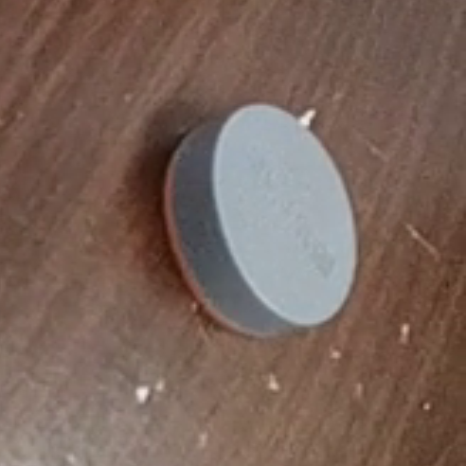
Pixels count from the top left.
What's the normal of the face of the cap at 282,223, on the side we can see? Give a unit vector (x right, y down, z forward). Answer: [0.70, -0.23, -0.68]
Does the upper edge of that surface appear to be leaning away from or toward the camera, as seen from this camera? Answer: away from the camera
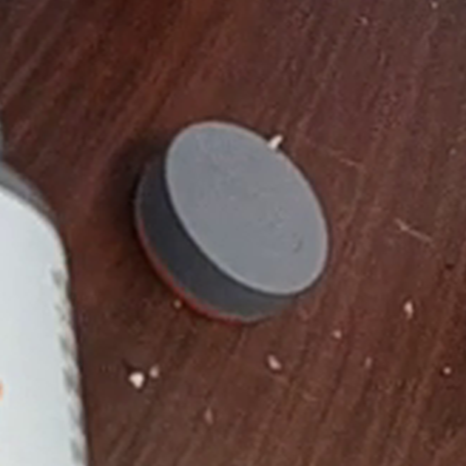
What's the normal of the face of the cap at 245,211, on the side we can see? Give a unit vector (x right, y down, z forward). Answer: [0.54, -0.49, -0.69]
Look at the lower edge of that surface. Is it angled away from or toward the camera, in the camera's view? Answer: toward the camera
